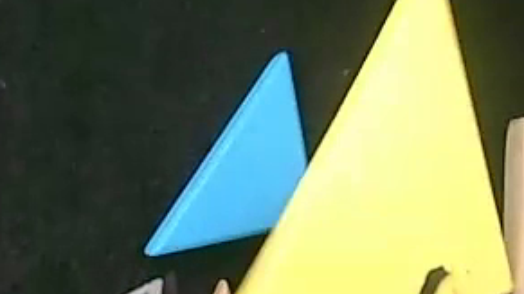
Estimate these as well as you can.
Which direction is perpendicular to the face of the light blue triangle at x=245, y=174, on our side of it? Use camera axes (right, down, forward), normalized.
[0.22, -0.12, -0.97]
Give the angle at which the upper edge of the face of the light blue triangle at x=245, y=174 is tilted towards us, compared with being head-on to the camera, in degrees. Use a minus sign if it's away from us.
-5
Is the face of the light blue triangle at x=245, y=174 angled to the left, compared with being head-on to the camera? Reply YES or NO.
NO
